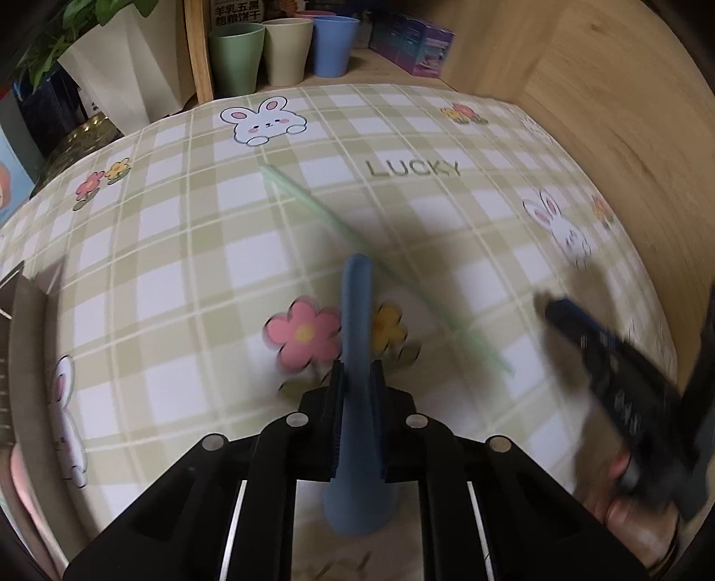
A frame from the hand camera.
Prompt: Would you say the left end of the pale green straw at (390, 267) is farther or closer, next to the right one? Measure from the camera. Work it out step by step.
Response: Ends: left (261, 165); right (511, 377)
Axis, right to left (right, down, forward): x=-0.74, y=-0.65, z=0.18
Result: Farther.

